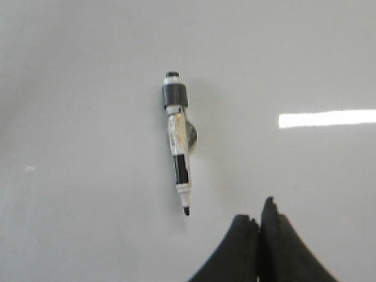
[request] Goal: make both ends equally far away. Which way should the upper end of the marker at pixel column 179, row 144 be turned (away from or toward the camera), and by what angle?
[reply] turn it toward the camera by 2°
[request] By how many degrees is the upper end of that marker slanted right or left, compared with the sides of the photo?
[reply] left by 5°
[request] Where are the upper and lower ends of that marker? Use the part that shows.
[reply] column 172, row 72 and column 186, row 215
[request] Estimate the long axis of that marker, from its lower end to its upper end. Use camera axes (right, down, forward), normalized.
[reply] (-0.09, -1.00, 0.04)
